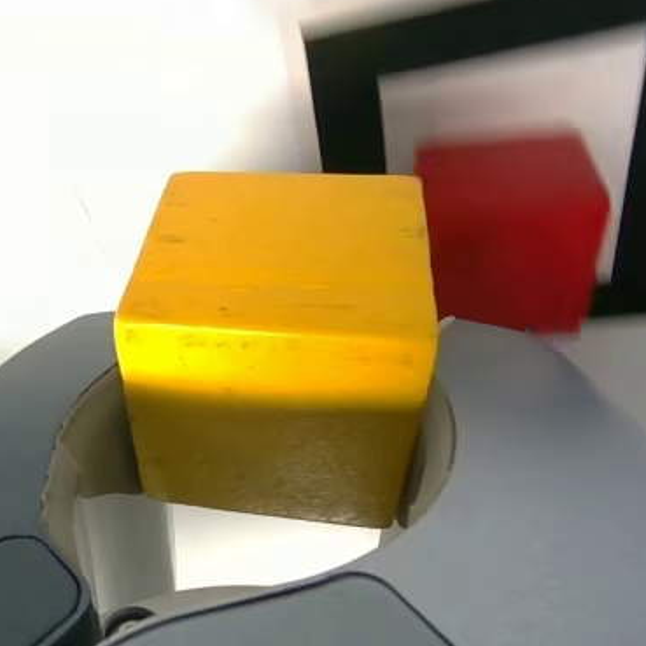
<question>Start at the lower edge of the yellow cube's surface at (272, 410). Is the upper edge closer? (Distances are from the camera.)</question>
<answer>yes</answer>
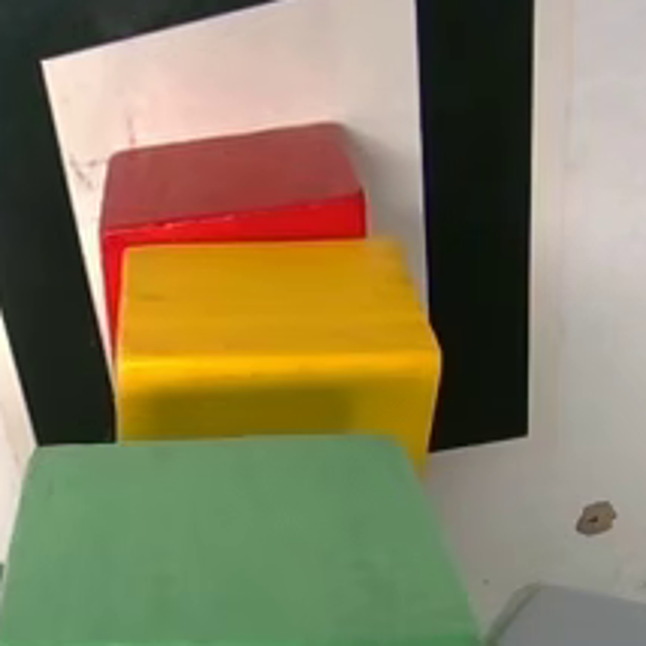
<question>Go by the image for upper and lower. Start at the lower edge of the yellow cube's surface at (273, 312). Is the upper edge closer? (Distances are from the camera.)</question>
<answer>no</answer>
